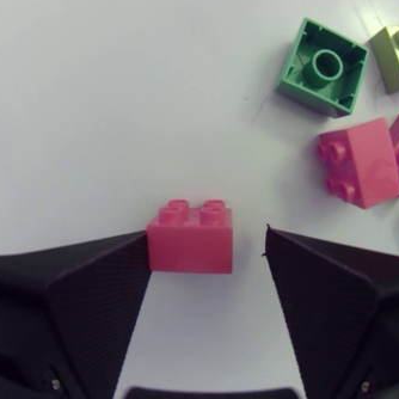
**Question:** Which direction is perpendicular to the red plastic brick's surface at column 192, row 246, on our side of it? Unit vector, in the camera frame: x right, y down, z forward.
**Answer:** x=-0.10, y=0.19, z=-0.98

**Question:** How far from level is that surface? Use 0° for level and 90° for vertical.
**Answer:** 1 deg

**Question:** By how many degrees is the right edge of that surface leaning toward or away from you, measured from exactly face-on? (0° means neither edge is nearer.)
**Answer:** 8 deg toward me

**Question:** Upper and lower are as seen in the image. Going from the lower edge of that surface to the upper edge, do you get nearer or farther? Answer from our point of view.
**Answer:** Nearer

